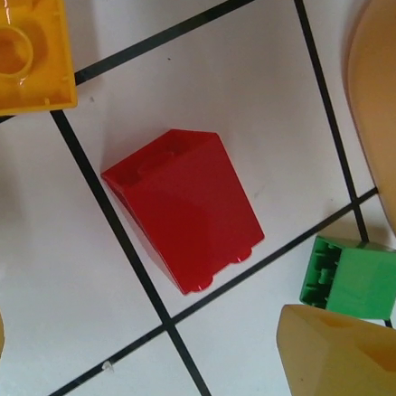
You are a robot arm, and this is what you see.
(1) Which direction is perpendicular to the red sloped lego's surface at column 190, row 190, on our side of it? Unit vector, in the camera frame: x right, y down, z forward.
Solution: x=0.38, y=0.27, z=-0.88
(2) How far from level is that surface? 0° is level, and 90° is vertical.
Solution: 5 degrees
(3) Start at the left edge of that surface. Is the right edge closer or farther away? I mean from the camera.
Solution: farther away
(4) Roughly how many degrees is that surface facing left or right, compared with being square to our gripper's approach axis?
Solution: 14 degrees right
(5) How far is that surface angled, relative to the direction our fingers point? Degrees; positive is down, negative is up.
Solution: -11
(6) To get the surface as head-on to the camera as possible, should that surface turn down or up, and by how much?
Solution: turn it 16 degrees up
